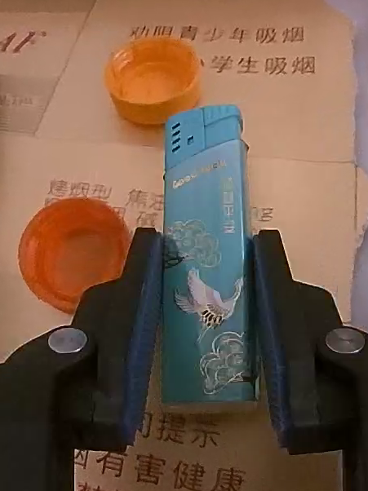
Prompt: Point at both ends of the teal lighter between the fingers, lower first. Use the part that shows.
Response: x=207, y=407 and x=205, y=105

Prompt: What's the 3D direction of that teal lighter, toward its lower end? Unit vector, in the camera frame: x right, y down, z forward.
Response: x=-0.02, y=0.93, z=-0.37

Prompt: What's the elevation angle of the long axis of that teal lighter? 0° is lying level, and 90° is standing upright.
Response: 0 degrees

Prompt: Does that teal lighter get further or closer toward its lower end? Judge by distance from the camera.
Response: closer

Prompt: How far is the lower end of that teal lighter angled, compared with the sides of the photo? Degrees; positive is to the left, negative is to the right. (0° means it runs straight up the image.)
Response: 0

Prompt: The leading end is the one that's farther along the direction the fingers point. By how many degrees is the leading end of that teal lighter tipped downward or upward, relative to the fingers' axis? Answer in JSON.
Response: {"direction": "up", "degrees": 39}

